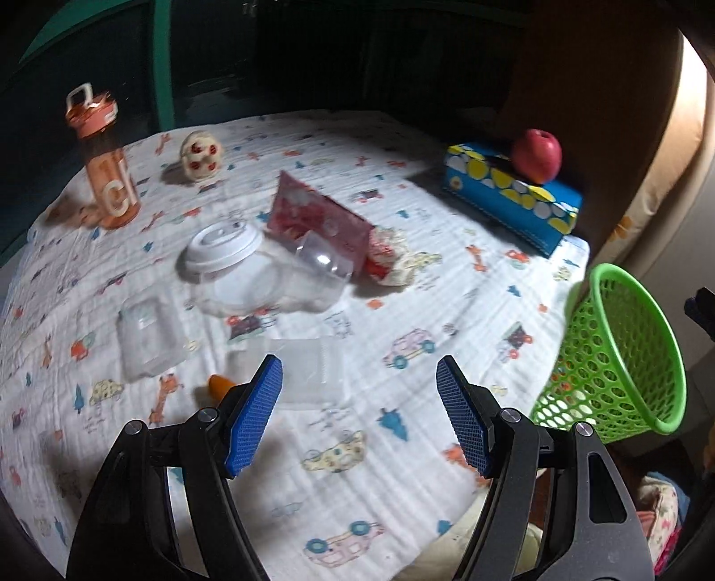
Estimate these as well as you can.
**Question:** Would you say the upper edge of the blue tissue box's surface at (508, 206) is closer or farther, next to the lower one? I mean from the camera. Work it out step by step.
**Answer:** Normal (right, down, forward): [-0.73, 0.57, -0.39]
Result: closer

